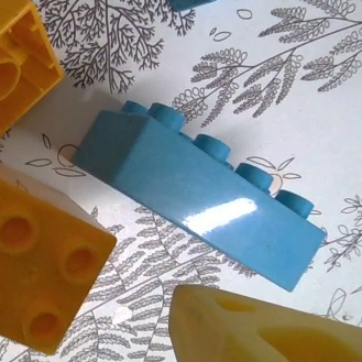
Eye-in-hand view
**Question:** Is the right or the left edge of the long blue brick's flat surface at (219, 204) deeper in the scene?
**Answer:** Right.

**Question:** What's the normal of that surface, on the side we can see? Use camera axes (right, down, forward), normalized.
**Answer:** x=0.50, y=0.22, z=-0.84

